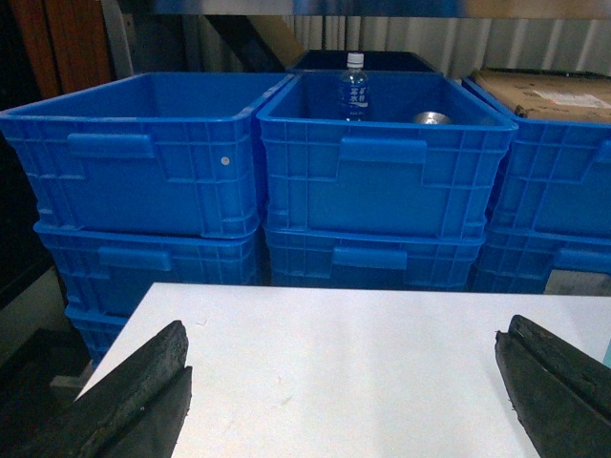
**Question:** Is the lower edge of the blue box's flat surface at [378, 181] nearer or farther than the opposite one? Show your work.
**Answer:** Normal (right, down, forward): x=-0.11, y=0.54, z=-0.84
Result: farther

